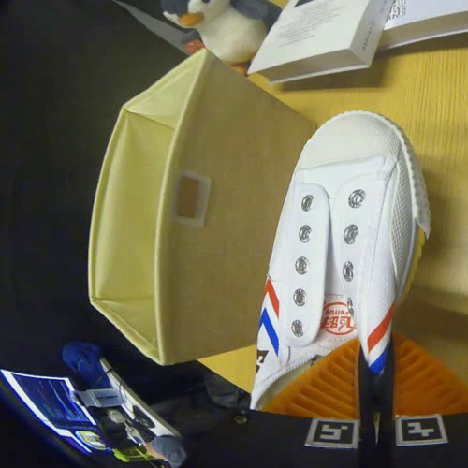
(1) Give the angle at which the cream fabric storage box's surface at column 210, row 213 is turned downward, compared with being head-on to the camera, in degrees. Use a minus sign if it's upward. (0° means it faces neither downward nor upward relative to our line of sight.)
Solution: 2
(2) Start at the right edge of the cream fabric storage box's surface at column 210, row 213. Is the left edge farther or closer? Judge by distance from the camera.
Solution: Closer.
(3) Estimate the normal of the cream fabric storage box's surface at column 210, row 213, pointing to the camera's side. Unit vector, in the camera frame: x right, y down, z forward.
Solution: [0.70, 0.06, -0.71]
